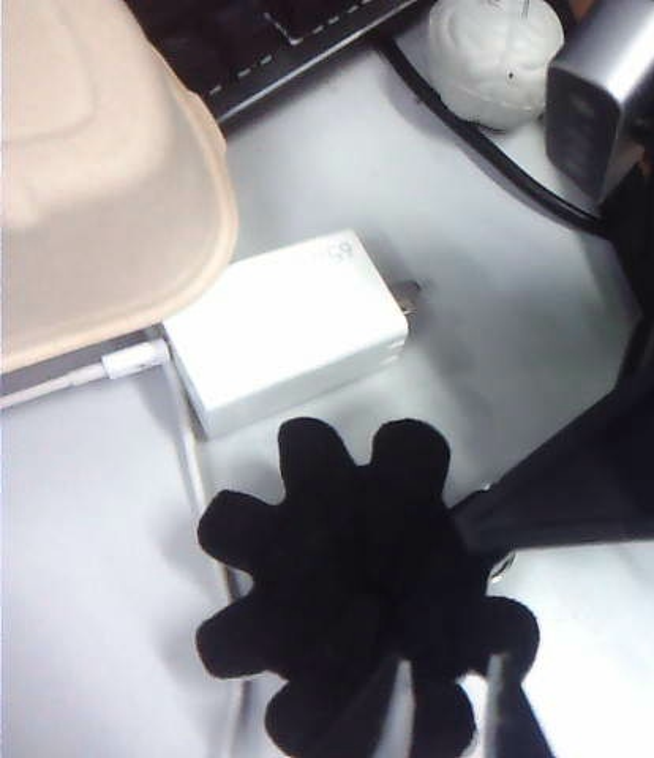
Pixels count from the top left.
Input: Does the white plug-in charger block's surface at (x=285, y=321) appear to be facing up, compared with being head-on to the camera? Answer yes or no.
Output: Yes.
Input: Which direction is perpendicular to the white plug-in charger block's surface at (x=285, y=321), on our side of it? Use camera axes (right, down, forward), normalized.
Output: (0.12, -0.37, -0.92)
